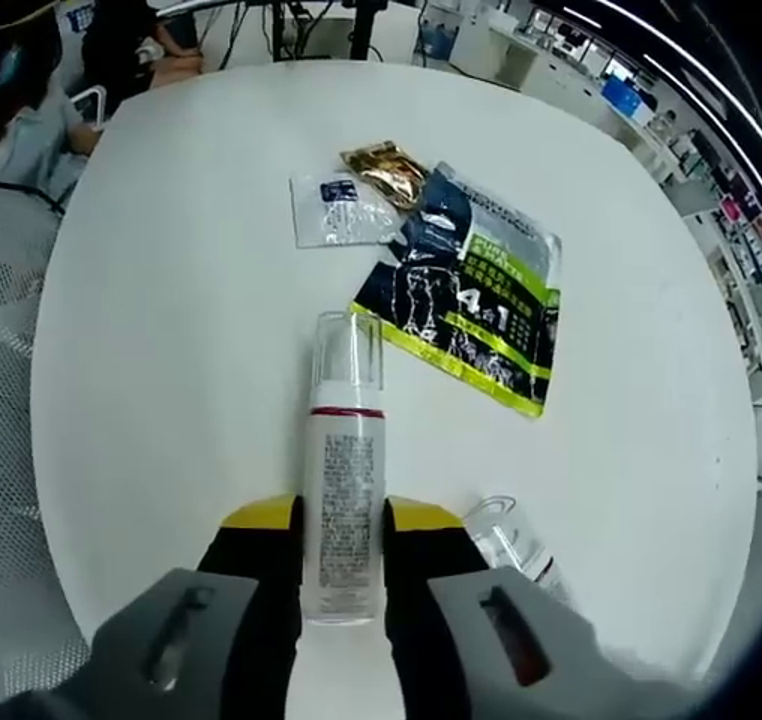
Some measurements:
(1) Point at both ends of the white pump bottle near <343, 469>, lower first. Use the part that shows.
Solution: <337, 624> and <348, 311>
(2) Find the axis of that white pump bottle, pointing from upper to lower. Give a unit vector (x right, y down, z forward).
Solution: x=0.01, y=0.91, z=-0.42
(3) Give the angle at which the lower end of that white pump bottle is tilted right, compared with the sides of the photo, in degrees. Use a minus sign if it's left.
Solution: -2
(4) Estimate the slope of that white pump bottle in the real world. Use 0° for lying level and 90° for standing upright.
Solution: 5°
